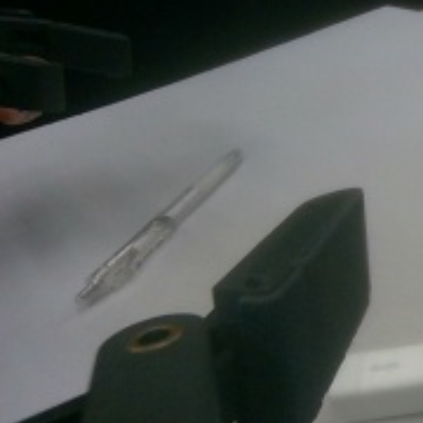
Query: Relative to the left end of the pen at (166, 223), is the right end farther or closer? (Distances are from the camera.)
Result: farther
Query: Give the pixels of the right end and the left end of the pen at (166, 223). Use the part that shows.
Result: (239, 152) and (80, 305)
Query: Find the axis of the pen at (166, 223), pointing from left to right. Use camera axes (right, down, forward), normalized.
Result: [0.52, -0.62, 0.58]
